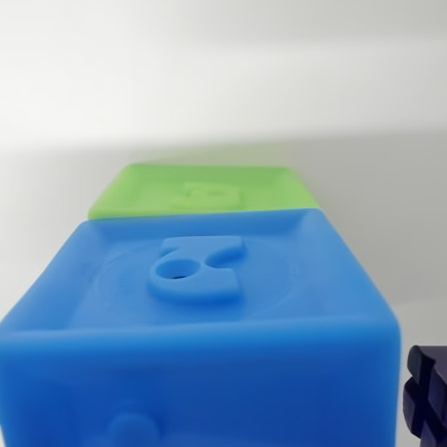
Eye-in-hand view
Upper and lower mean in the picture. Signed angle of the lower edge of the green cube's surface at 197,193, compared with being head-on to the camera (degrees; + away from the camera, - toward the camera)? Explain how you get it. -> Normal (right, down, forward): [0.04, -0.95, -0.32]
Result: -75
